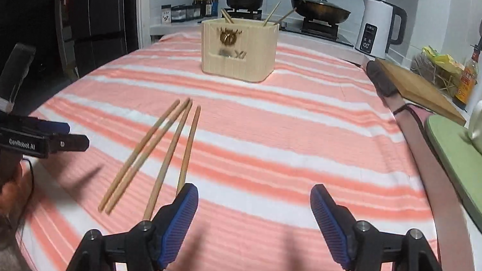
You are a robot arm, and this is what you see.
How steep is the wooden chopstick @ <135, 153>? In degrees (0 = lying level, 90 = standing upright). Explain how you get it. Ends: upper <178, 99>; lower <98, 211>
Axis, lower to upper (right, down, forward): x=0.16, y=-0.61, z=0.78
Up: x=0.04, y=-0.77, z=-0.63
Result: 1°
